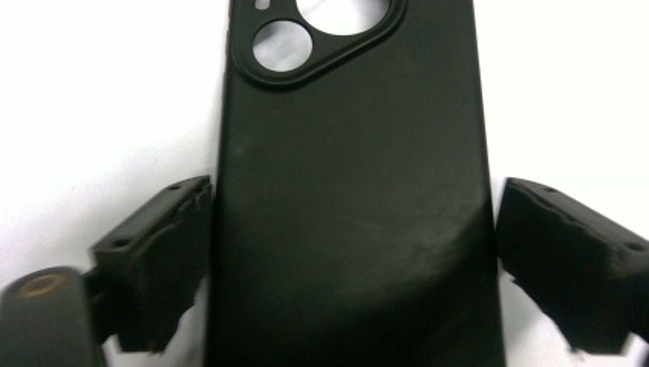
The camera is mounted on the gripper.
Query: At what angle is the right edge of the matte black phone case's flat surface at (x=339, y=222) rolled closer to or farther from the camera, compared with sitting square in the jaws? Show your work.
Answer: Normal (right, down, forward): [-0.03, -0.12, -0.99]
Line between the fingertips: [1.00, 0.00, 0.00]
Result: 2° closer to the camera.
